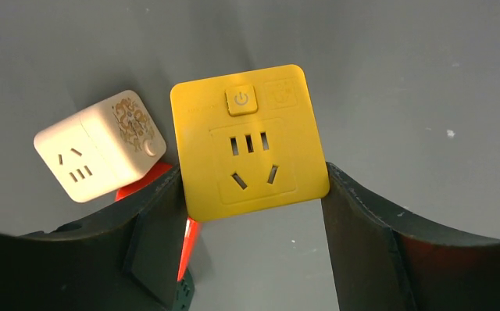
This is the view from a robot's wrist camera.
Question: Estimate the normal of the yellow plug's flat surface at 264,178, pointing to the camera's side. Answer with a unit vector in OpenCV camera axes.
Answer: x=0.04, y=-0.13, z=-0.99

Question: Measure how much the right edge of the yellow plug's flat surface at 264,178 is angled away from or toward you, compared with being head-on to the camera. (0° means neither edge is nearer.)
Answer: 5 degrees away

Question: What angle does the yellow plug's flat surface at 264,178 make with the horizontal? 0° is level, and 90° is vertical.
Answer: 32 degrees

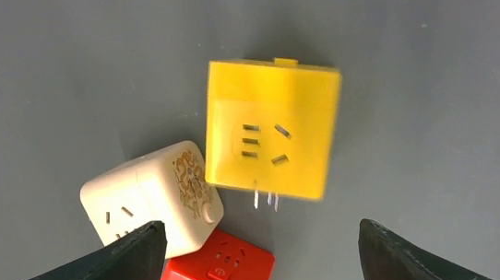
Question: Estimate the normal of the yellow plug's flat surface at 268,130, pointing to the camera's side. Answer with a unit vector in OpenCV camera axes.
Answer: x=-0.23, y=0.19, z=-0.95

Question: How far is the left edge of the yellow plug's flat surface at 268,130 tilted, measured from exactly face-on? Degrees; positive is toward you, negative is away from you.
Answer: -11

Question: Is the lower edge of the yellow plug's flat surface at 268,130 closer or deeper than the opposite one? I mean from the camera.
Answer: deeper

